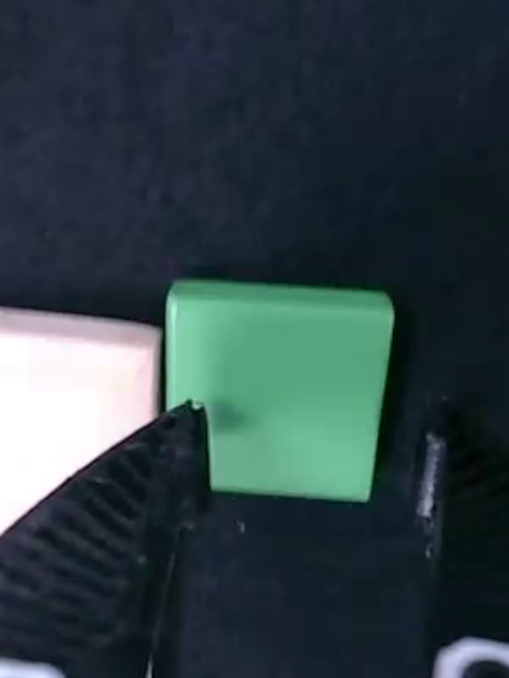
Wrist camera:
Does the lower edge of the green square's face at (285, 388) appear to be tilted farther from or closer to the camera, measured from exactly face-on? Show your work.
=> Normal (right, down, forward): [-0.06, 0.43, -0.90]
Result: farther
